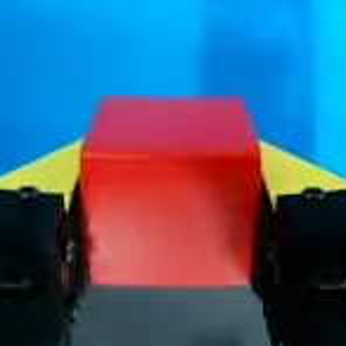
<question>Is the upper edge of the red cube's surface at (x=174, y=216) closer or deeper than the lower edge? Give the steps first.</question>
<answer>Normal (right, down, forward): [0.03, 0.38, -0.92]
Result: closer</answer>
